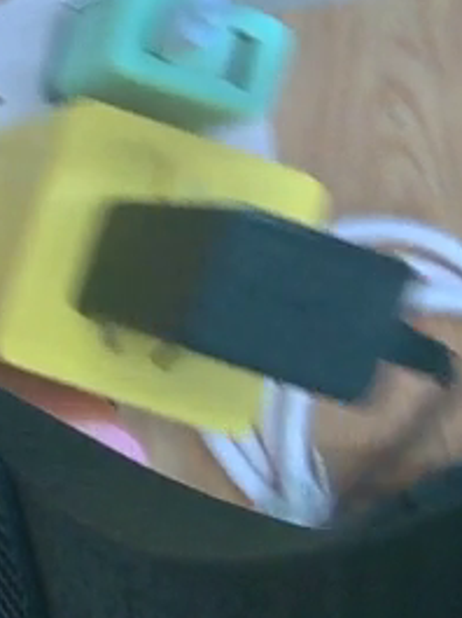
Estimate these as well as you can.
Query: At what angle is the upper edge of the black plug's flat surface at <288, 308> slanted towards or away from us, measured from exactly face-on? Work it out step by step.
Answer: Normal (right, down, forward): [0.48, 0.07, -0.88]
Result: 5° towards
